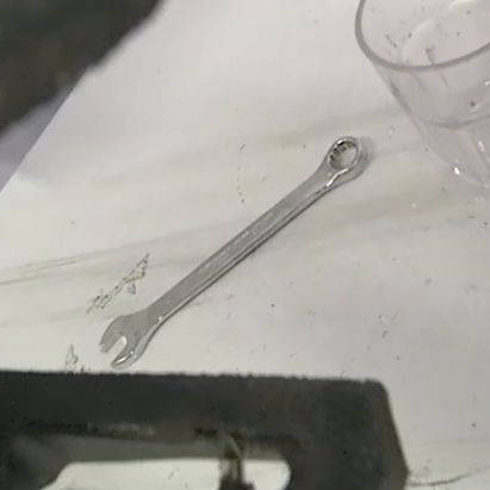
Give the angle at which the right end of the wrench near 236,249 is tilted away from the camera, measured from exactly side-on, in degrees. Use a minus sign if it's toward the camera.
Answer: -7
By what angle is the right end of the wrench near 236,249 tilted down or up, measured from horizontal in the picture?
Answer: 39 degrees up.
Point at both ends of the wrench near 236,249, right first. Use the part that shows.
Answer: 366,145 and 104,355
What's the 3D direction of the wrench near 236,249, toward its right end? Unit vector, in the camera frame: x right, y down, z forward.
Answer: [0.79, -0.60, -0.11]
